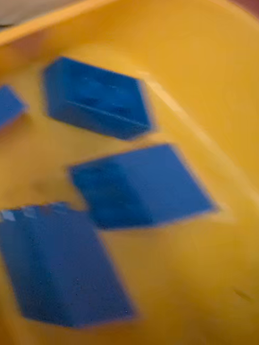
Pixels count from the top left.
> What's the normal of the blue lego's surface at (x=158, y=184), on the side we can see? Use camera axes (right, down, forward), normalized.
(0.68, -0.26, -0.68)
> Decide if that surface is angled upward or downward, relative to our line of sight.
Upward.
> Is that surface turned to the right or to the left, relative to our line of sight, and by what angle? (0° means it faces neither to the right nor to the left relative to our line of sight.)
To the right by 47°.
